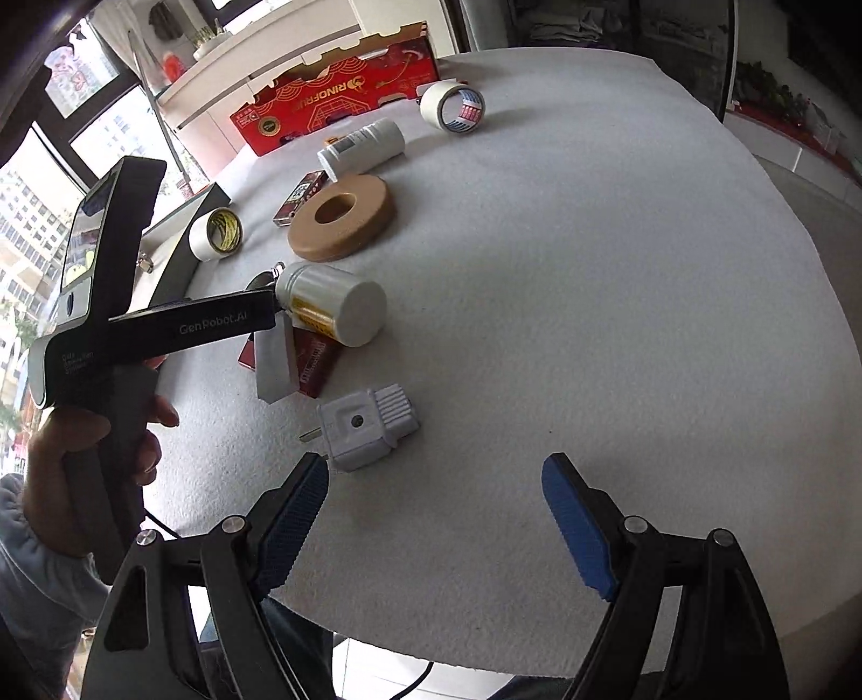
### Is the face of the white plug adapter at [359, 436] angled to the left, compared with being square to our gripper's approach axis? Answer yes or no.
yes

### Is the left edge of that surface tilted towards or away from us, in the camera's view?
away from us

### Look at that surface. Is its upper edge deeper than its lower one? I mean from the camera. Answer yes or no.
yes

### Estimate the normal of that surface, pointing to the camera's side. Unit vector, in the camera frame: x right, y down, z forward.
[-0.14, -0.51, -0.85]

